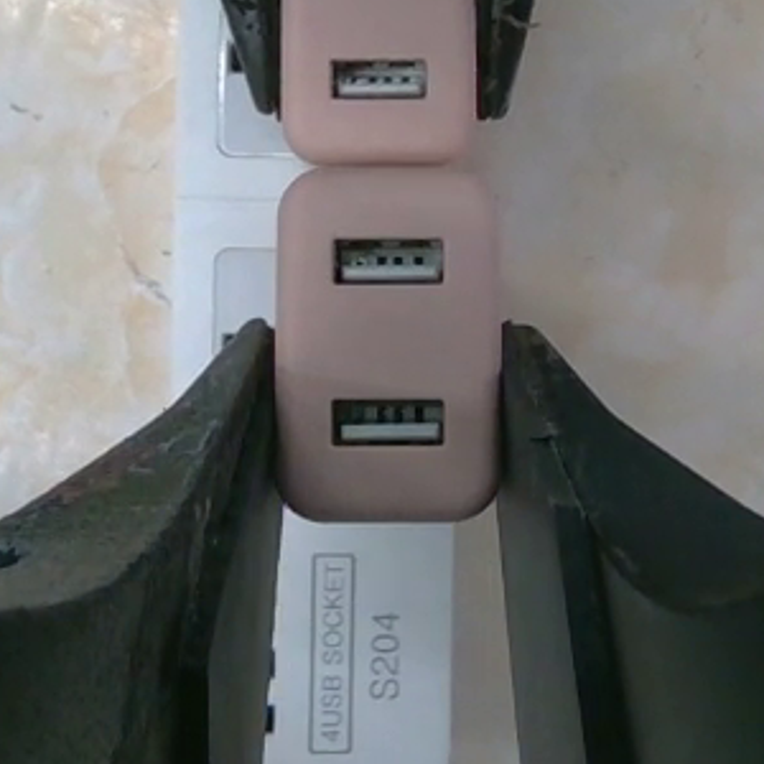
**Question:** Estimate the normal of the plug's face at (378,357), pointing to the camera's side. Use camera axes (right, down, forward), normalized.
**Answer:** [-0.01, 0.01, -1.00]

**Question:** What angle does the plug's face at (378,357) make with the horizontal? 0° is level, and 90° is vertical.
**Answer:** 7 degrees

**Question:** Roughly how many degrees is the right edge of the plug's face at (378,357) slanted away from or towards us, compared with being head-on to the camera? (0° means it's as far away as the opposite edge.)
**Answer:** 1 degree towards us

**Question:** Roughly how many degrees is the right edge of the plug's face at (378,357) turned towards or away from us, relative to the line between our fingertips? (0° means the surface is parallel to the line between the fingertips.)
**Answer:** 2 degrees away from us

